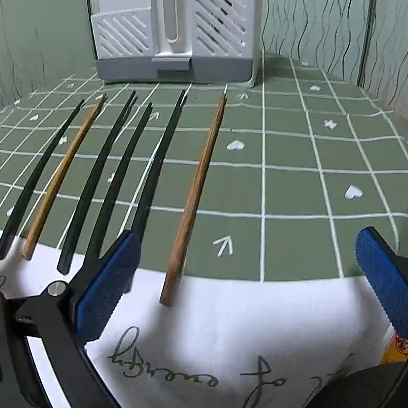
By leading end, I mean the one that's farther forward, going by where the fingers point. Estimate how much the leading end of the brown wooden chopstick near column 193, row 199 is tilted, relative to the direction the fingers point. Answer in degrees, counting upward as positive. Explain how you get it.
Ends: upper column 226, row 93; lower column 165, row 305
Axis, lower to upper (right, down, forward): x=0.20, y=-0.77, z=0.61
Fingers: x=0.15, y=-0.41, z=0.90
Result: 27

